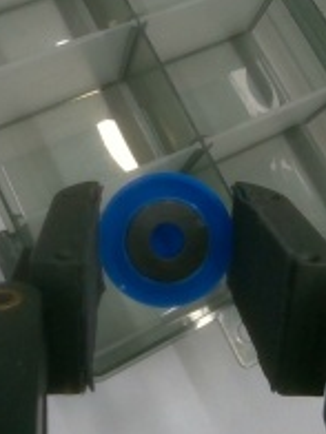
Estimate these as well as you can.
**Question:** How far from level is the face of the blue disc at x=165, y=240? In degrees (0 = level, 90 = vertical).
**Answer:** 17 degrees

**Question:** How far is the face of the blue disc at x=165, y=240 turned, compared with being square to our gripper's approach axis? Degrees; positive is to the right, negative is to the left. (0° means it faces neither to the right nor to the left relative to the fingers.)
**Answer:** -4

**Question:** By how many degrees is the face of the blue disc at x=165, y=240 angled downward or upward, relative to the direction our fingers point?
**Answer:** 19 degrees upward

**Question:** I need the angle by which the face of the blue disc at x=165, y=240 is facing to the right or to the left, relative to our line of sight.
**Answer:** 2 degrees to the right

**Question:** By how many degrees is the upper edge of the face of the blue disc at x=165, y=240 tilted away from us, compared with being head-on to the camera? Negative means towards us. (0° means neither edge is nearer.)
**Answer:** -5

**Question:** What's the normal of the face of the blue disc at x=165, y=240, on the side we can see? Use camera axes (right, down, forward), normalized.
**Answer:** [0.03, 0.04, -1.00]

